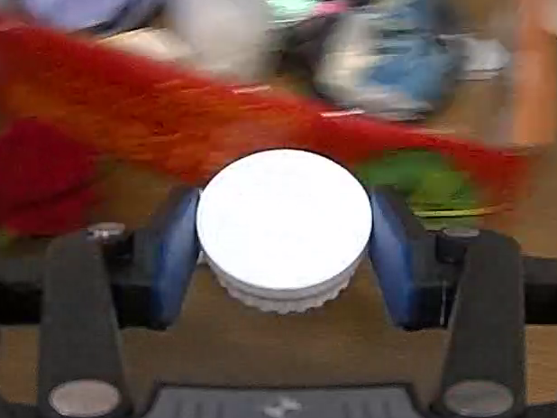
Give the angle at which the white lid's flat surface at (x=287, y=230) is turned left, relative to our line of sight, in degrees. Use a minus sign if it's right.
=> 3
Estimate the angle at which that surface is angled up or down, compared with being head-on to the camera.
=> 33 degrees up
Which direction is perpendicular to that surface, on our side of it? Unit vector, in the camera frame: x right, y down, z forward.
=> [-0.05, -0.57, -0.82]
